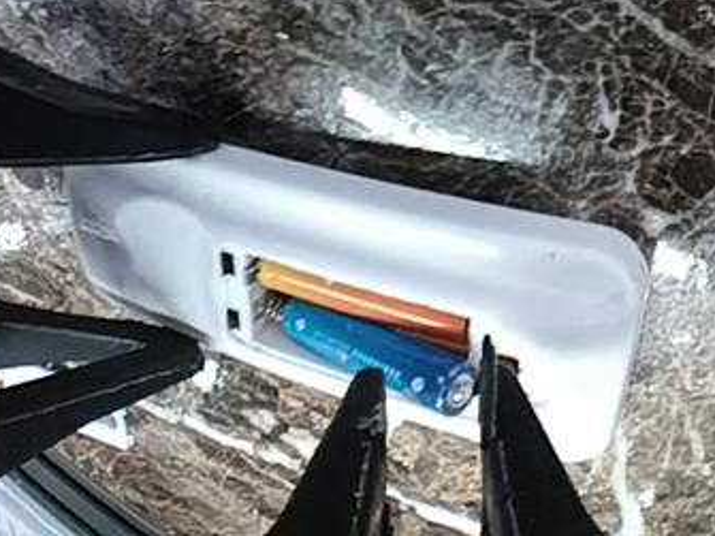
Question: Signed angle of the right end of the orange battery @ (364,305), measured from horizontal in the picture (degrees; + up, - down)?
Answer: -16

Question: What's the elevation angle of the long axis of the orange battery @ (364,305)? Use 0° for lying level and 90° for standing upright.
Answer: 0 deg

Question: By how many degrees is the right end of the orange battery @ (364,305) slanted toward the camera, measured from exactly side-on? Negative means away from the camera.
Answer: 21

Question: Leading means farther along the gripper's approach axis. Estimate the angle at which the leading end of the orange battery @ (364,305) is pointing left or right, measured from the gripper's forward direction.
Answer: left by 69 deg

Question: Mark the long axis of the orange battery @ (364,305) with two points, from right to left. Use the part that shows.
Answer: (472,335) and (258,272)

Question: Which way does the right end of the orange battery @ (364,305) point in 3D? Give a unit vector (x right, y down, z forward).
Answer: (0.89, 0.25, -0.37)

